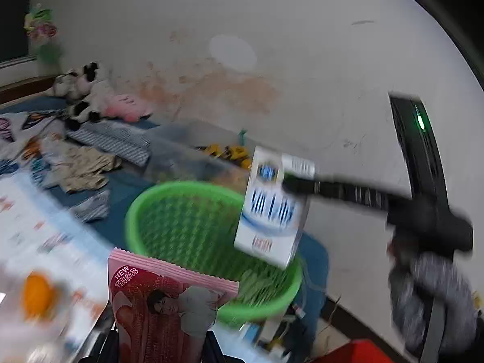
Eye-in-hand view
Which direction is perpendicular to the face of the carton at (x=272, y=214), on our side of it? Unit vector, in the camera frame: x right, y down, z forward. (-0.38, -0.02, -0.93)
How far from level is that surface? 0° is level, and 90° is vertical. 72 degrees
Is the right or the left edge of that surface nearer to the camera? right
